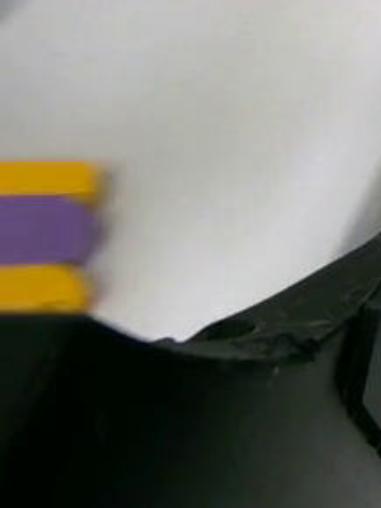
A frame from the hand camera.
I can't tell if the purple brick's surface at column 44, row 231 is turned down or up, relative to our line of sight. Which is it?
up
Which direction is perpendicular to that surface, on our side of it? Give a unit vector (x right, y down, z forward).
x=0.03, y=-0.29, z=-0.96
